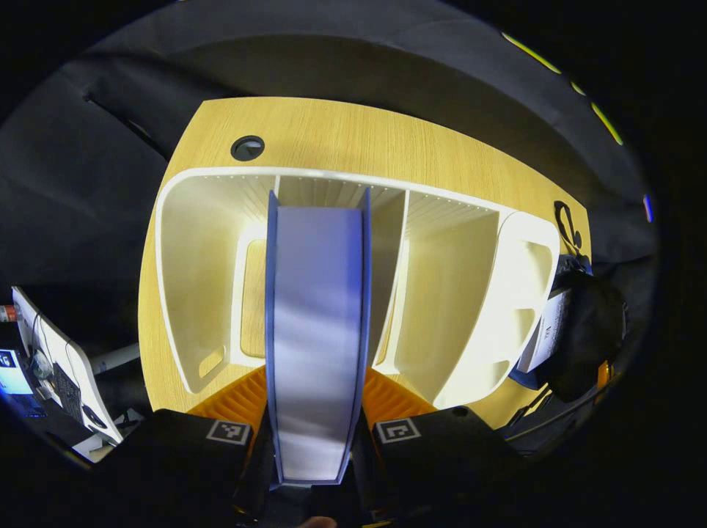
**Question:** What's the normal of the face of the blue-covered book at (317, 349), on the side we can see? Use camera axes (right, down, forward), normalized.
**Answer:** (0.16, -0.11, -0.98)

